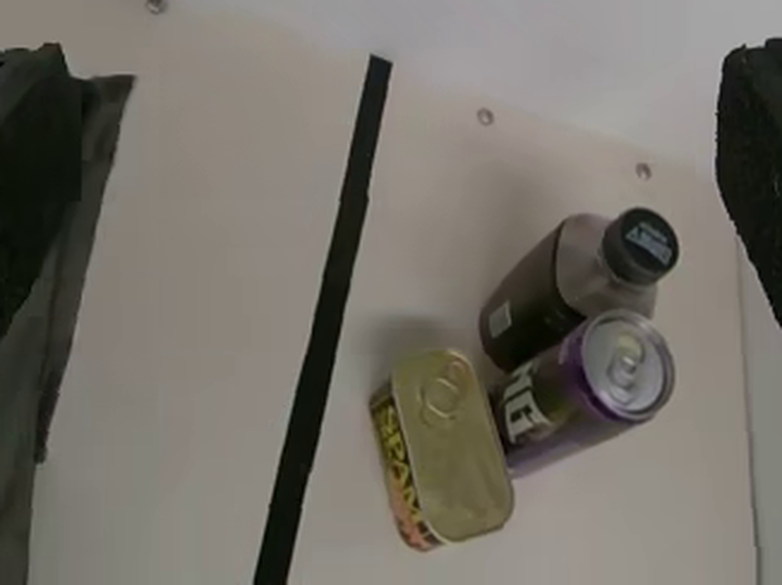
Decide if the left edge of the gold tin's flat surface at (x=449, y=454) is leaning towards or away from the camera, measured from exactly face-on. towards
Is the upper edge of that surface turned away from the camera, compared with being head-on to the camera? yes
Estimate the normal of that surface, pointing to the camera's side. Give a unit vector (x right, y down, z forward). [0.29, -0.34, -0.90]
